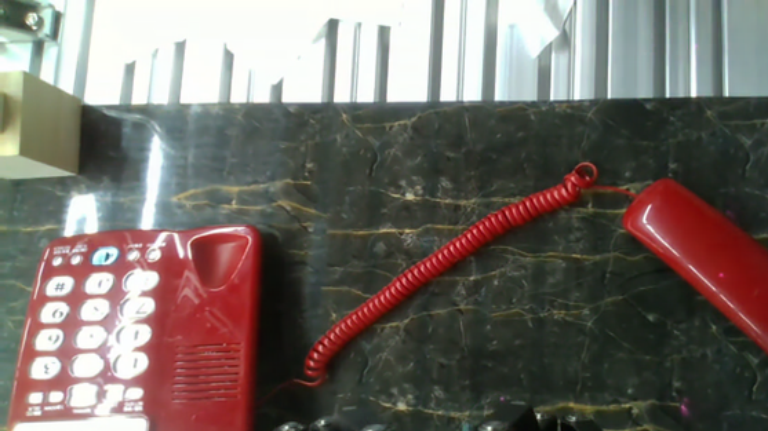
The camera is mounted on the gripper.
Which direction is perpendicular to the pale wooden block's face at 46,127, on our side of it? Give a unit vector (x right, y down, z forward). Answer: x=0.99, y=-0.02, z=-0.17
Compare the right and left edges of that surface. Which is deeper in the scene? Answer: Right
